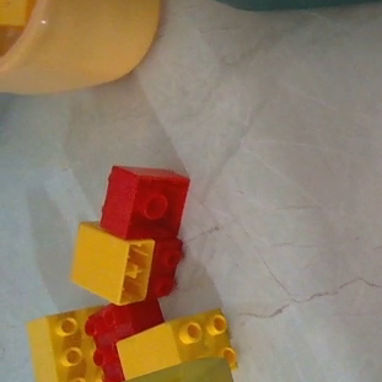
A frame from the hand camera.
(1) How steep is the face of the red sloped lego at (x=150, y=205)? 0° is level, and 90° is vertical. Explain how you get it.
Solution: Normal (right, down, forward): x=0.64, y=0.29, z=-0.71
Up: x=-0.73, y=-0.02, z=-0.68
Result: 89°
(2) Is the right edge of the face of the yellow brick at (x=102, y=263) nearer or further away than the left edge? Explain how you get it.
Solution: Normal (right, down, forward): x=-0.73, y=-0.01, z=-0.69
Result: Nearer
